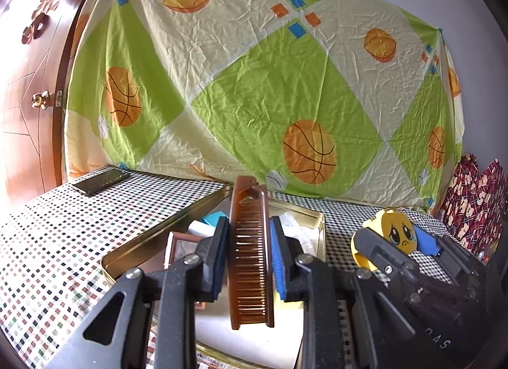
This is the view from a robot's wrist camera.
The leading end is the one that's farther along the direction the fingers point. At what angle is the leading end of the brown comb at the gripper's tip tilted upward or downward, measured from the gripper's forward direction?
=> up by 41°
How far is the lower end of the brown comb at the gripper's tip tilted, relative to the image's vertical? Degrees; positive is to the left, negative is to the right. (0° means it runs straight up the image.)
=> -1
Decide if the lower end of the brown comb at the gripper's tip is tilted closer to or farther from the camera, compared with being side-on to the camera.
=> closer
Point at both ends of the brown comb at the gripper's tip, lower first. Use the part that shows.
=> column 252, row 329 and column 249, row 176
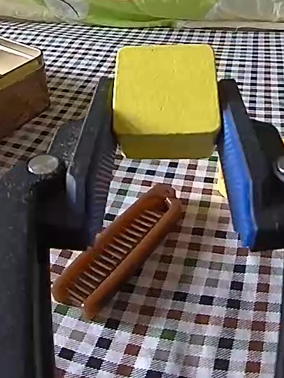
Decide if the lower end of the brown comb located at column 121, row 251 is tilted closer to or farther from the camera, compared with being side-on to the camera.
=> closer
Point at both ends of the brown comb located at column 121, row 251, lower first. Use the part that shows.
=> column 64, row 308 and column 176, row 190
